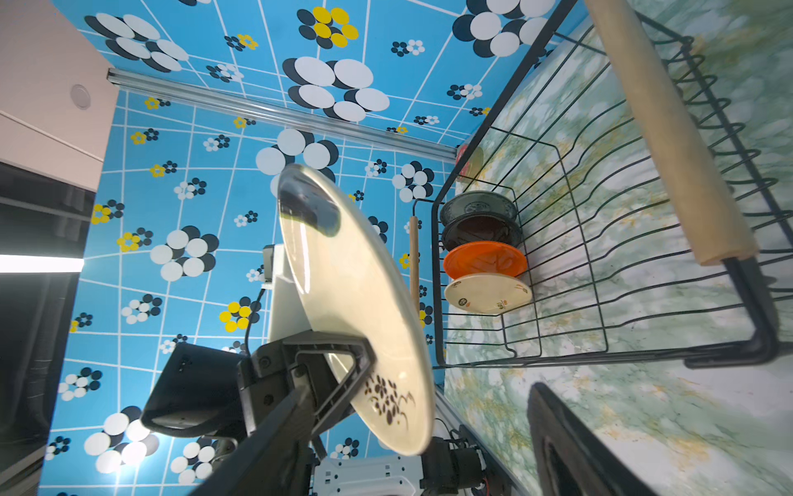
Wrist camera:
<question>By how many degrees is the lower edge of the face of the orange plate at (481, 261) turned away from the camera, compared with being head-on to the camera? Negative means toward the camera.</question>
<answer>51</answer>
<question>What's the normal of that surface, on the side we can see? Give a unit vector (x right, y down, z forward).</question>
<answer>[-0.17, 0.75, -0.64]</answer>
